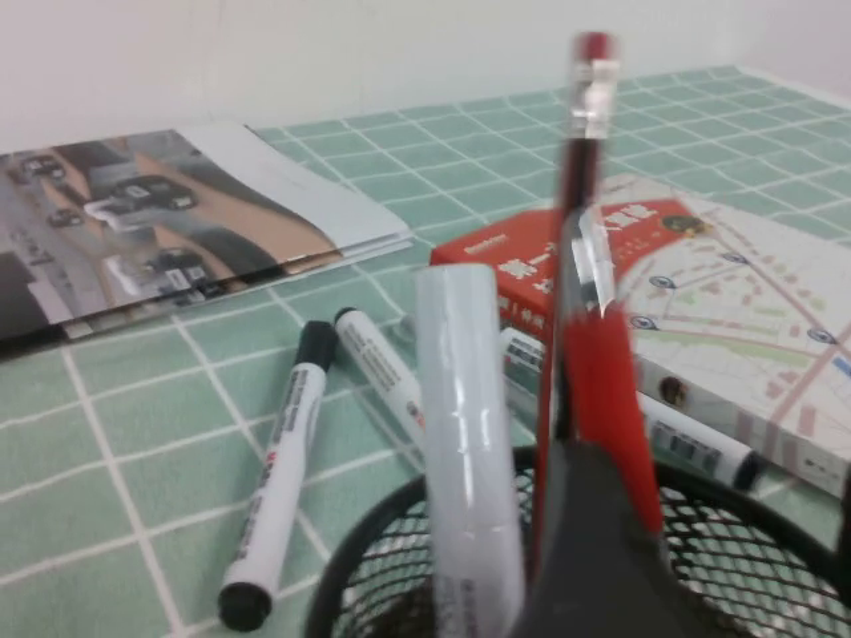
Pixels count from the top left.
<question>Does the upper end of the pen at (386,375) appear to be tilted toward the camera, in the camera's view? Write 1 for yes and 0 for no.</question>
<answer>0</answer>
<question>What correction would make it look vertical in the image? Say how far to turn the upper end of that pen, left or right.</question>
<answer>turn it right by 32 deg</answer>
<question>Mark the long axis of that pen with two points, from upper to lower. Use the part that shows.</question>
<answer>(344,307) and (429,443)</answer>
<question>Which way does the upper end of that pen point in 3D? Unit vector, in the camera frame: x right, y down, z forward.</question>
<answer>(-0.40, -0.53, 0.75)</answer>
